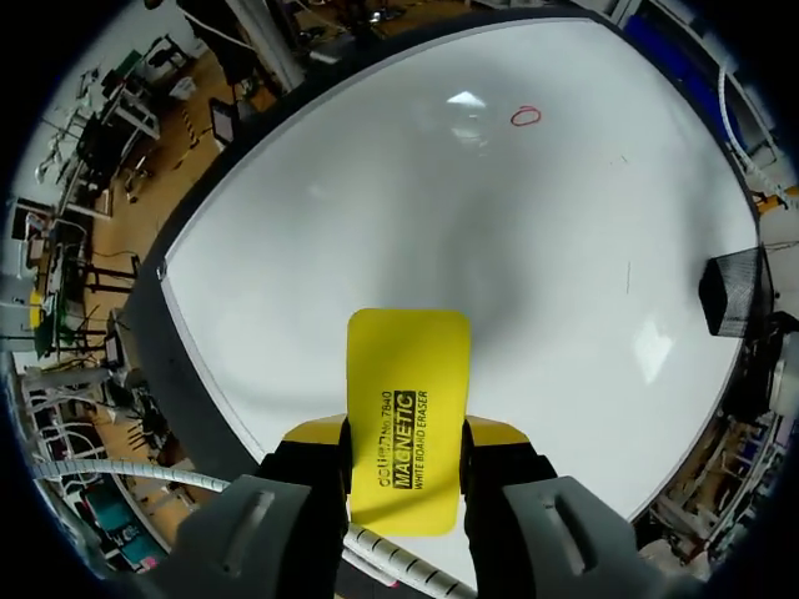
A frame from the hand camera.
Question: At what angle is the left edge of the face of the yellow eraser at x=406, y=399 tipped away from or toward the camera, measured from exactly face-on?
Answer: toward the camera by 1 deg

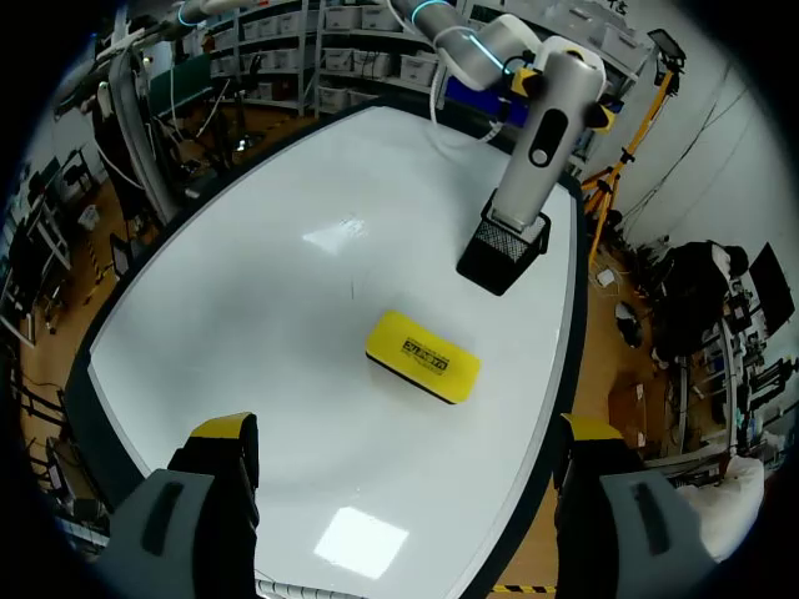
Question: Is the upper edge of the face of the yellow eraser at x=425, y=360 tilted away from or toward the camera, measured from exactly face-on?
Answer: away from the camera

